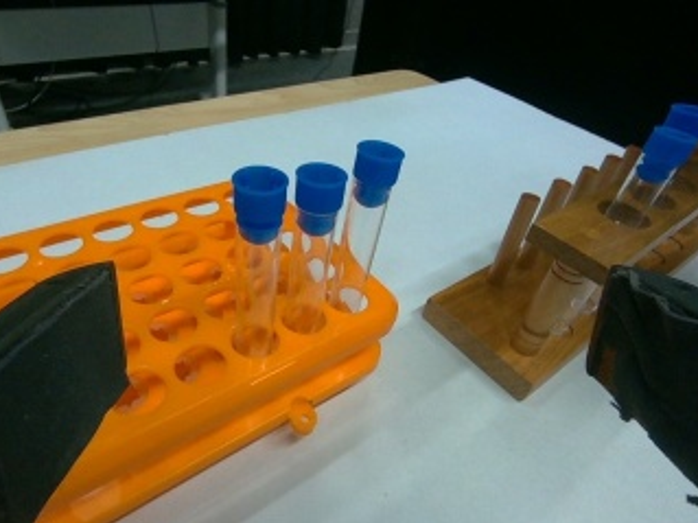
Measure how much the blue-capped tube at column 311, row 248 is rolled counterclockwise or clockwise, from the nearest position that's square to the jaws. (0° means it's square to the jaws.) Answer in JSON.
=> {"direction": "CW", "degrees": 6}
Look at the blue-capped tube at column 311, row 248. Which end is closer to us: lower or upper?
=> the upper end
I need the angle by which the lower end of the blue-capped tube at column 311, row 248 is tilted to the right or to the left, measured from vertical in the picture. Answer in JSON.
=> {"direction": "left", "degrees": 7}
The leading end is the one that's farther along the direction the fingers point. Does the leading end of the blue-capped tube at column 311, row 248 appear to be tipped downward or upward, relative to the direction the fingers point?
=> down
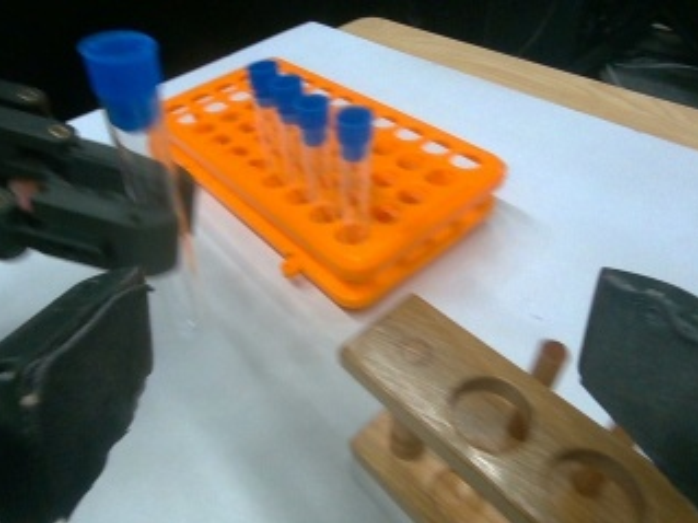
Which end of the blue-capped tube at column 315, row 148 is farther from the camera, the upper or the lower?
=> the lower end
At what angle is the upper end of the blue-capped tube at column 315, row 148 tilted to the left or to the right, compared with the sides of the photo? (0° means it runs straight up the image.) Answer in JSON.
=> {"direction": "left", "degrees": 5}
